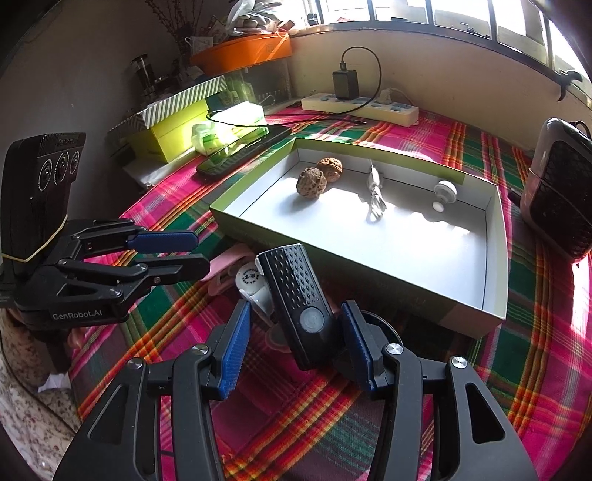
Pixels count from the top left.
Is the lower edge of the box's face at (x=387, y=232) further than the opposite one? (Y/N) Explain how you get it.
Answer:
Normal (right, down, forward): [-0.19, -0.64, -0.75]
Result: N
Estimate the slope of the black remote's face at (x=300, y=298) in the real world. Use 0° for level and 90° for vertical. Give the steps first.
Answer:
Normal (right, down, forward): [0.27, -0.49, -0.83]
Up: [-0.18, -0.66, -0.73]
Result: 28 degrees
